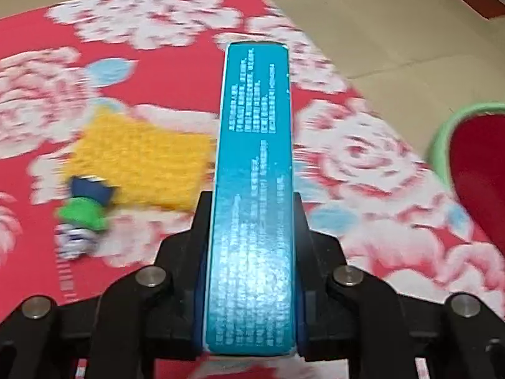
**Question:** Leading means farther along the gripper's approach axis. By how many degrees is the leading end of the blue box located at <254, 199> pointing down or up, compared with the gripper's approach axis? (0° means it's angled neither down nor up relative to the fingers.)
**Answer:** Up by 39 degrees.

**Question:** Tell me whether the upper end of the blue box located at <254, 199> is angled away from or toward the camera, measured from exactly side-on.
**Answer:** Away from the camera.

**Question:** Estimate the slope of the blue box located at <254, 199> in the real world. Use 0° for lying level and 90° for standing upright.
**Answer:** 8 degrees.

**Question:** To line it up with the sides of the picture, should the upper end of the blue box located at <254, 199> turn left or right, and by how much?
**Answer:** Turn it left by 3 degrees.

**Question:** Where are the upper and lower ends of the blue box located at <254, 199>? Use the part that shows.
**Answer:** <261, 41> and <246, 356>

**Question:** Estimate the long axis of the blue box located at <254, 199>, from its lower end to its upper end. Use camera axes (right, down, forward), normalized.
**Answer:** [0.04, -0.92, 0.39]

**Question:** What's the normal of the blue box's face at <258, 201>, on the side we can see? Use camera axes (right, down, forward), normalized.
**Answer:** [0.00, -0.39, -0.92]

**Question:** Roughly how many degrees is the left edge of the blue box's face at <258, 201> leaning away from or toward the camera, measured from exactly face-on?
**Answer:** Toward the camera by 1 degree.

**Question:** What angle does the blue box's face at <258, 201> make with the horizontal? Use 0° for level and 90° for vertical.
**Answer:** 11 degrees.

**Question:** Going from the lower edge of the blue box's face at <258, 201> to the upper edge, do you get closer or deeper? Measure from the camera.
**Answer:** Deeper.

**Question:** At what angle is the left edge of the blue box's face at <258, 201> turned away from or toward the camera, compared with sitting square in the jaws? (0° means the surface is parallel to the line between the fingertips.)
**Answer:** 0 degrees.

